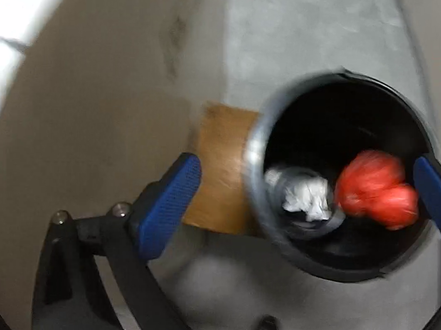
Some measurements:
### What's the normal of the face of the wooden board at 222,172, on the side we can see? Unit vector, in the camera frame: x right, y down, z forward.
x=-0.05, y=-0.21, z=-0.98

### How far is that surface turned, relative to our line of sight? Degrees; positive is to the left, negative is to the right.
3

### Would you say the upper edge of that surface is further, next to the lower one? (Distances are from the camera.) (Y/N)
Y

